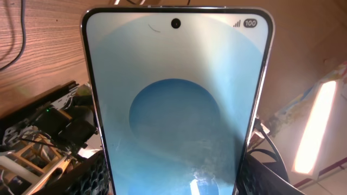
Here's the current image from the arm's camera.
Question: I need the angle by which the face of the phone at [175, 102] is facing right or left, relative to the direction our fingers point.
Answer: Left by 2°.

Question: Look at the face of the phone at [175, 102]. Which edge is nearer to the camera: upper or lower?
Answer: Upper.

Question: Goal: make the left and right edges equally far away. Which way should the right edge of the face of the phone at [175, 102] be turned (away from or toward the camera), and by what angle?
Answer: Turn it away from the camera by 1°.

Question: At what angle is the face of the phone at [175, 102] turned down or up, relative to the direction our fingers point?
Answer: Up by 3°.

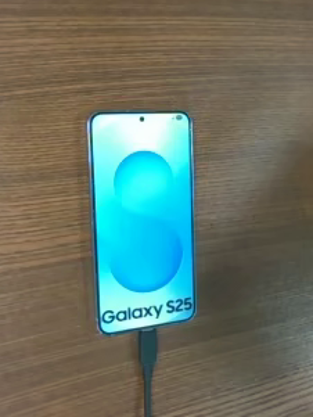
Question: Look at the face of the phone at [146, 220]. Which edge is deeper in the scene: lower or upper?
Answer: Lower.

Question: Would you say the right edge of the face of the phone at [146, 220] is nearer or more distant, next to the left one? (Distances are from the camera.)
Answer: More distant.

